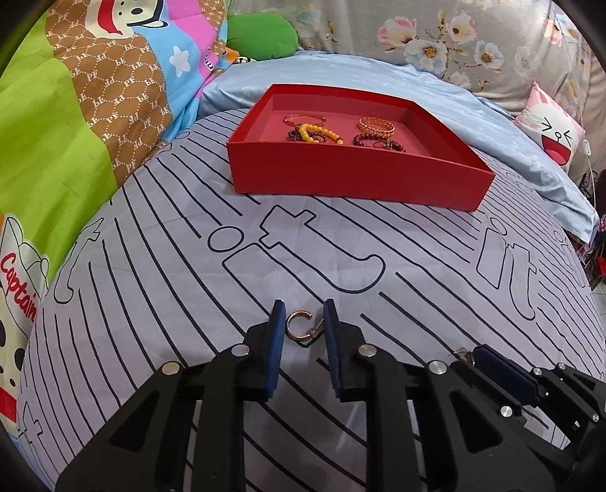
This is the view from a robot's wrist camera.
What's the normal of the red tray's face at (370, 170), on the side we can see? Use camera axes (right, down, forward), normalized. [-0.02, 0.79, -0.61]
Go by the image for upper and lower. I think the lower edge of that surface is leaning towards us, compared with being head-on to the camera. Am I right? no
